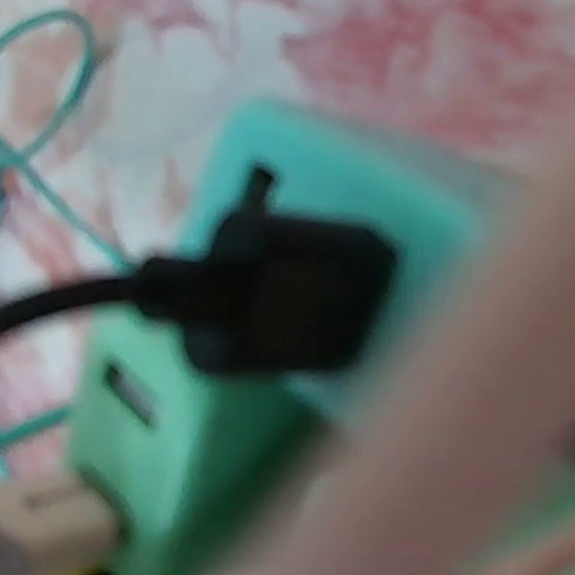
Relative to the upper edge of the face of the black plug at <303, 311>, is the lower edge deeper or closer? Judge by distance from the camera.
Deeper
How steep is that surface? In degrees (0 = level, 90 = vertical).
76°
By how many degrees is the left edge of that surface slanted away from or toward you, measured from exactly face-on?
27° toward
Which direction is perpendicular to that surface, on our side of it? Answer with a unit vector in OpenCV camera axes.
[0.39, 0.40, -0.83]
